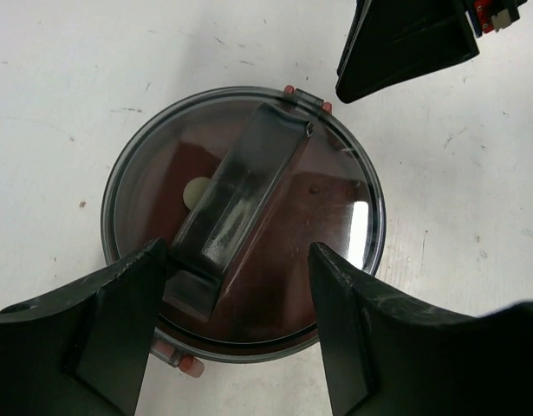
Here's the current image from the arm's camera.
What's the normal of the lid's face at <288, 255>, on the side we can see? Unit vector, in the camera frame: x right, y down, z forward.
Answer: (0.01, -0.26, -0.96)
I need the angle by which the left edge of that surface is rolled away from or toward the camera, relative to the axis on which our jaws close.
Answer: Away from the camera by 2°.
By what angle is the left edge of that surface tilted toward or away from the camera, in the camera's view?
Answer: Toward the camera by 4°.
